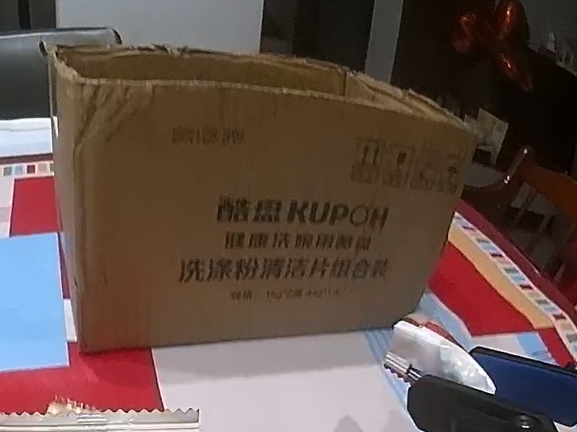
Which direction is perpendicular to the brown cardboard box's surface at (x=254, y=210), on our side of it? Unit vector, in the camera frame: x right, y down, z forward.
x=0.41, y=0.47, z=-0.78
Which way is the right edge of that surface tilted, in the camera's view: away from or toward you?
Away.
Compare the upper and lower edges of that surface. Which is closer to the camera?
Upper.
